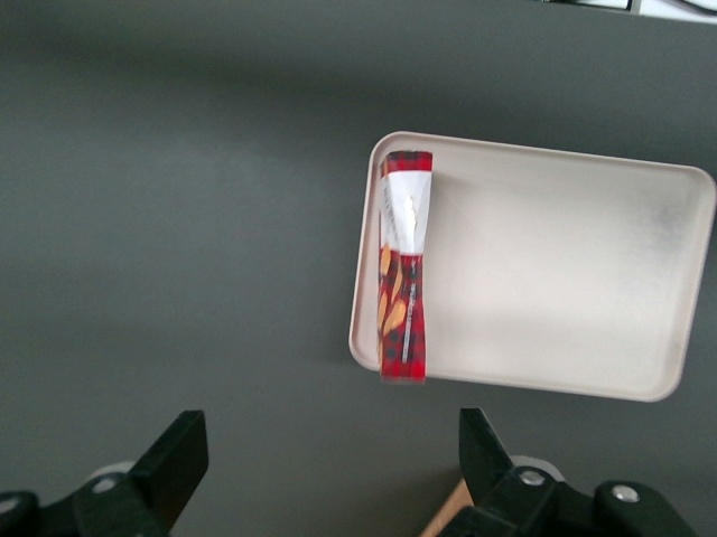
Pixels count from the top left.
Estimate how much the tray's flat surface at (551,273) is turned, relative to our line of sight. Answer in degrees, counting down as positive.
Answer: 7
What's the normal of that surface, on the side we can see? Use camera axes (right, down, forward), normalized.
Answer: [-0.03, 0.10, -0.99]
